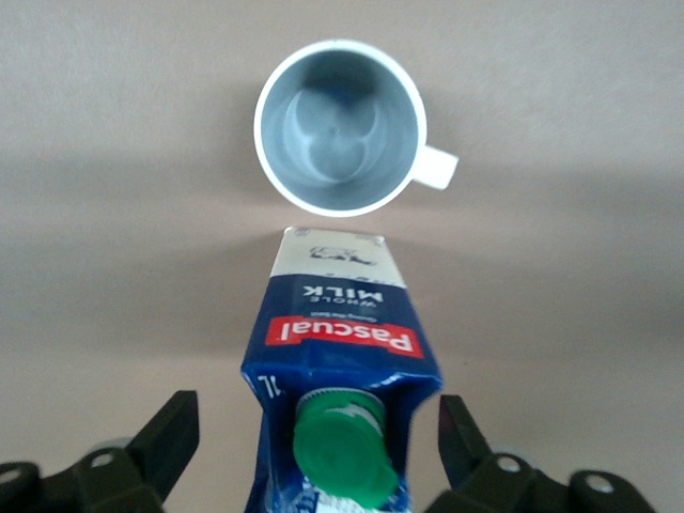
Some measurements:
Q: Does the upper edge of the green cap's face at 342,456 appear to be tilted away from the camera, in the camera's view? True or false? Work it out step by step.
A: Normal (right, down, forward): x=-0.06, y=0.19, z=-0.98
Result: false
